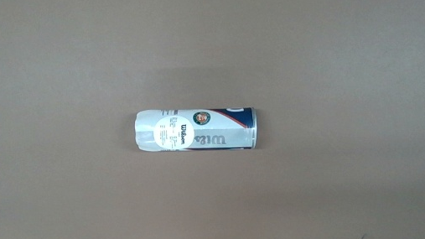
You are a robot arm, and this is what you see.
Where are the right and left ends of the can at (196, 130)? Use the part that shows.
(256, 131) and (135, 128)
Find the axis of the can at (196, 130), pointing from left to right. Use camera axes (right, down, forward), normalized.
[1.00, 0.02, 0.04]
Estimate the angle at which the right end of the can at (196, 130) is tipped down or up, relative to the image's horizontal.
1° down
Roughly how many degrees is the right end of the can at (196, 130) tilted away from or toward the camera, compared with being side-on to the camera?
0°
